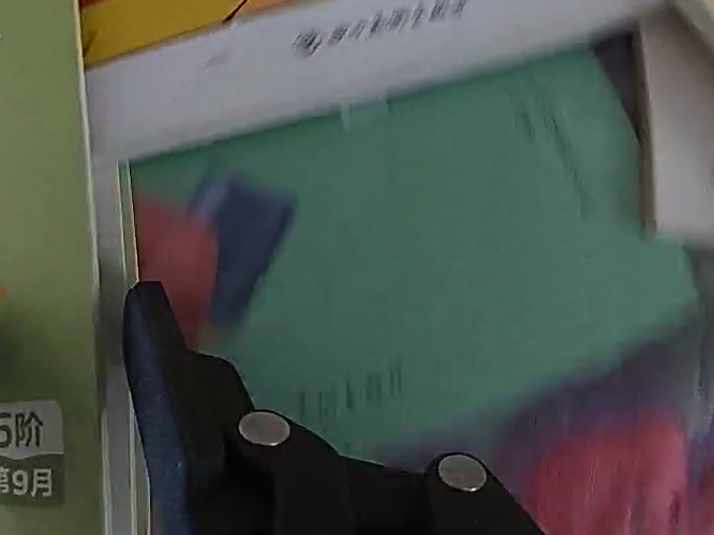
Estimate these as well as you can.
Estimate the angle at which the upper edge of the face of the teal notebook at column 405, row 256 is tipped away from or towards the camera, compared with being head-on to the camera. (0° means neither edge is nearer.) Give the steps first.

Normal (right, down, forward): x=-0.03, y=-0.20, z=-0.98
Result: Away by 12°

